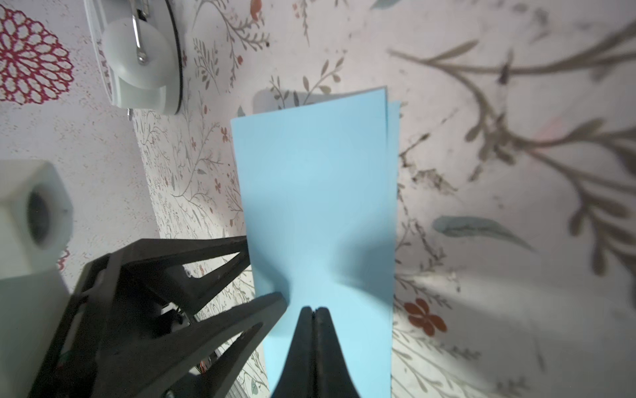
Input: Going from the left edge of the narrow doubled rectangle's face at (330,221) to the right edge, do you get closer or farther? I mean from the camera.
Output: closer
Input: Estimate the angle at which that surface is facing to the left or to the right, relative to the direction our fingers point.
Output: 33 degrees to the left
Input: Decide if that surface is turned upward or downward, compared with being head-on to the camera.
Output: downward
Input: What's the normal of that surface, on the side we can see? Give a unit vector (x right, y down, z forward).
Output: (-0.52, 0.25, -0.81)
